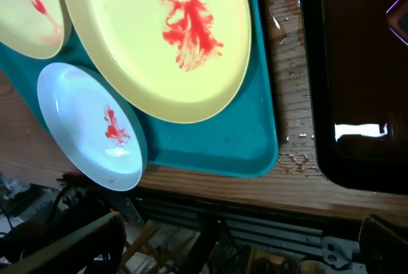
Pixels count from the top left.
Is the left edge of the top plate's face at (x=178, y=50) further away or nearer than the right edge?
further away
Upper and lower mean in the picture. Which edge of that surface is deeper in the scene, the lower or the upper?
the lower edge
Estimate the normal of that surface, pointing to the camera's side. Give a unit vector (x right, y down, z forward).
[-0.50, 0.53, -0.68]
